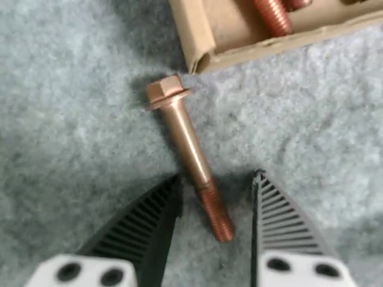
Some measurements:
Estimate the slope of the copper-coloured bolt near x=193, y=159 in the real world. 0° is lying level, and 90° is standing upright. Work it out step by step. Ends: upper x=160, y=79; lower x=228, y=241
Axis, lower to upper (right, down, forward): [-0.38, -0.91, -0.14]
Up: [0.06, 0.07, -1.00]
Result: 3°
